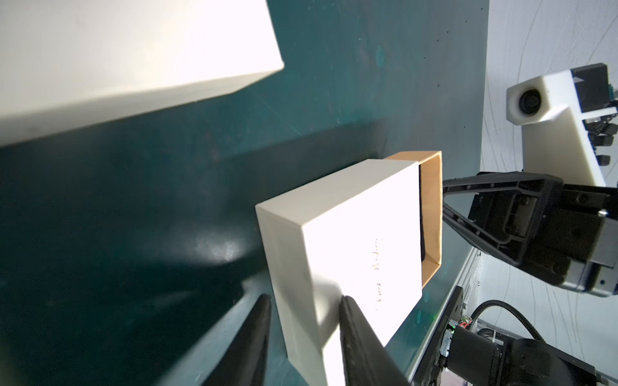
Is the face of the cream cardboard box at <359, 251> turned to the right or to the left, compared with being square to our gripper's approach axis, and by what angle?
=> 39 degrees to the right
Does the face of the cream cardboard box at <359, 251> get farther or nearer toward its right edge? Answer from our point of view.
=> farther
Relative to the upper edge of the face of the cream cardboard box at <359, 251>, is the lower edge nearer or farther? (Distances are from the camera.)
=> farther
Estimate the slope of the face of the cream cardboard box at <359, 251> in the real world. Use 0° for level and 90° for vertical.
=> 4 degrees
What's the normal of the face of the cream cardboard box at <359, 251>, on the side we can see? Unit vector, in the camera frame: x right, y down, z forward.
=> [0.62, 0.12, -0.78]
